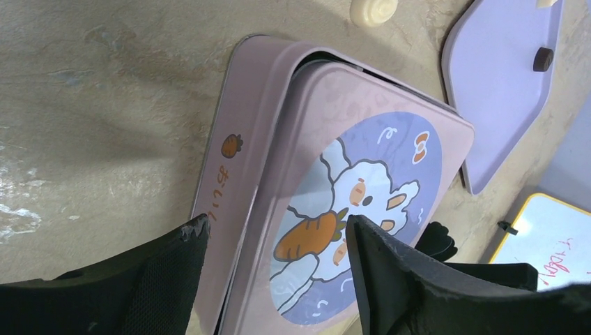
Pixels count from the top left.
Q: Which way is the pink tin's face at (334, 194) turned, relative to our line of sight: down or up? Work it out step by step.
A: Normal (right, down, forward): [0.58, 0.38, -0.72]
Result: down
